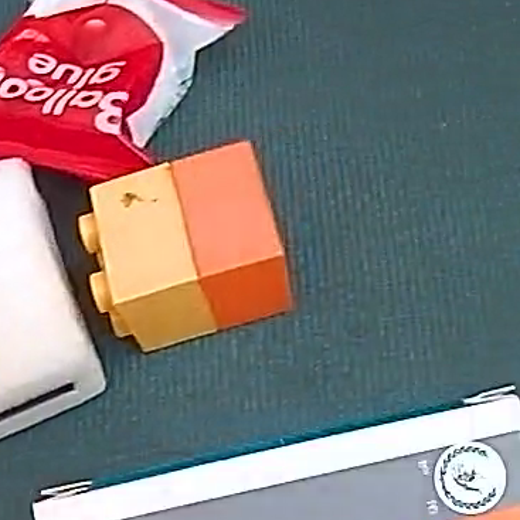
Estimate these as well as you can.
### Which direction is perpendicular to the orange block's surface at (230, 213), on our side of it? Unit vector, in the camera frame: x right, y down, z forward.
x=-0.10, y=-0.43, z=-0.90

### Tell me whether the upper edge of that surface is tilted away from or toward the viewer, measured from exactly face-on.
away

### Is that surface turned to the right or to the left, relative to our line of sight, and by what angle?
left by 8°

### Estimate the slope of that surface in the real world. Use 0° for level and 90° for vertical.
1°

